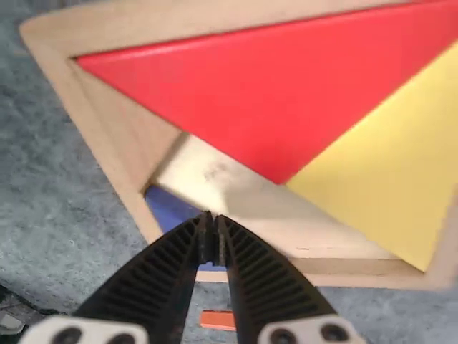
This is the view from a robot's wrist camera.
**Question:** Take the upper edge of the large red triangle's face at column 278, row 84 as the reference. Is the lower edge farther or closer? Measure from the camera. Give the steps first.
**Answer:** Normal (right, down, forward): [-0.16, 0.66, -0.74]
Result: Farther.

